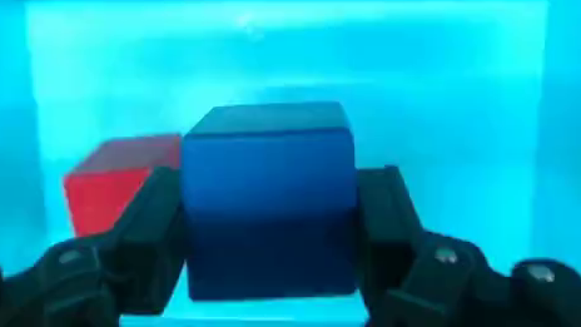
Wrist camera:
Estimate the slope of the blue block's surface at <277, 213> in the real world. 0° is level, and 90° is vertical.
5°.
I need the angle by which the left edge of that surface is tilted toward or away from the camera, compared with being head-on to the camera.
3° away from the camera.
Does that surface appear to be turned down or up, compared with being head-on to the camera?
Down.
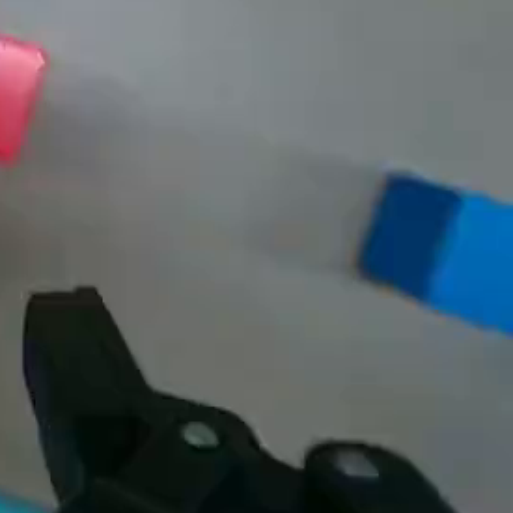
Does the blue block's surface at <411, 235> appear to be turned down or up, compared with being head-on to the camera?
Up.
